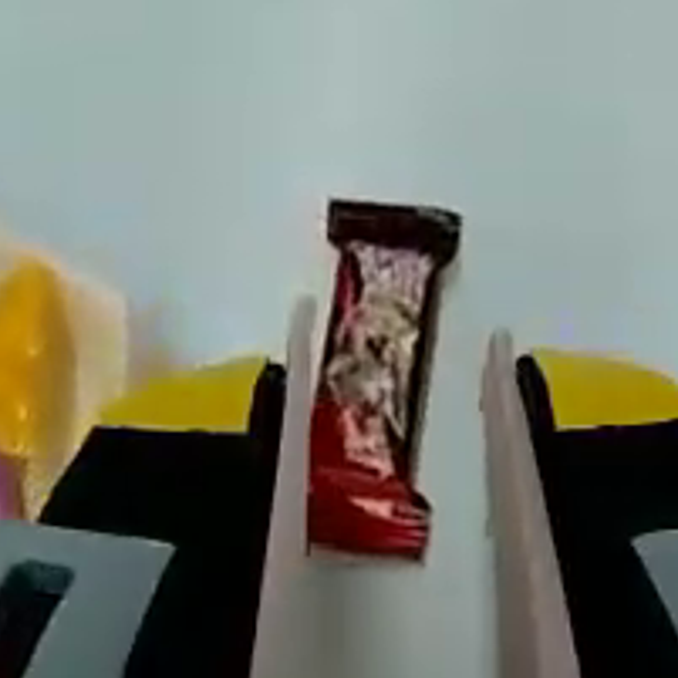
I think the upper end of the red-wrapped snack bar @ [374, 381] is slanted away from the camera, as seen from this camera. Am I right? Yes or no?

Yes

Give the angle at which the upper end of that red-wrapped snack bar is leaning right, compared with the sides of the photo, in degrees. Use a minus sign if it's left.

6

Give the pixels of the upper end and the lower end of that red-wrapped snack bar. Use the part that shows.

[391, 205] and [355, 554]

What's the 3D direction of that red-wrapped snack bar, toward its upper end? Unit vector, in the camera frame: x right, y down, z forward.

x=0.12, y=-0.93, z=0.34

